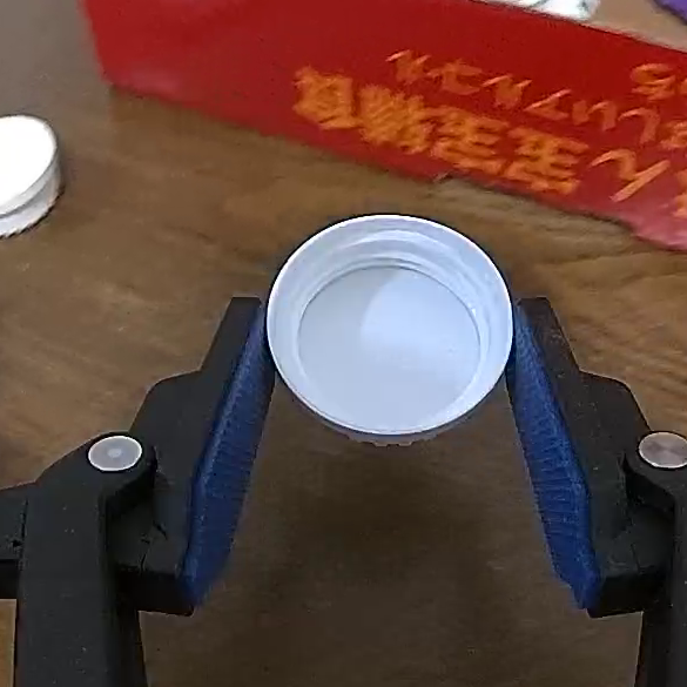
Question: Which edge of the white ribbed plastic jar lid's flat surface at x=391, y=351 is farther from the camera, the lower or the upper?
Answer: Upper.

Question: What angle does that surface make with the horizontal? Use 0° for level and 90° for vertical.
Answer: 5°.

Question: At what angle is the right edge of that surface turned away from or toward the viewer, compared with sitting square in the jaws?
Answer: 0°.

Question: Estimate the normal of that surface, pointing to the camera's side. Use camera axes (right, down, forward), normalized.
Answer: x=-0.04, y=-0.44, z=-0.89

